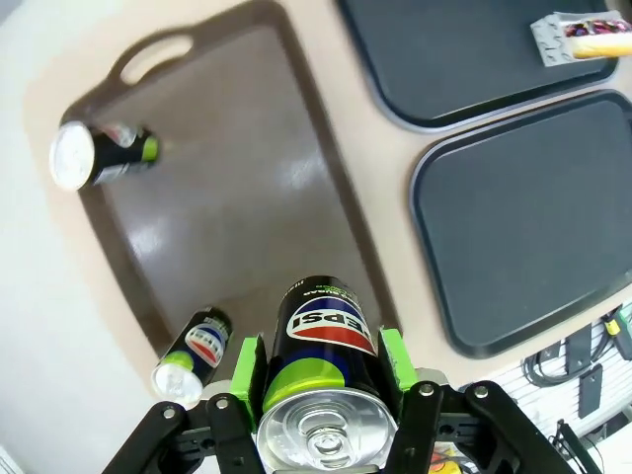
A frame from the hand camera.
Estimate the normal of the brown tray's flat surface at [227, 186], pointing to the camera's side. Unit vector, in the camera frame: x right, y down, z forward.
x=-0.04, y=0.27, z=-0.96
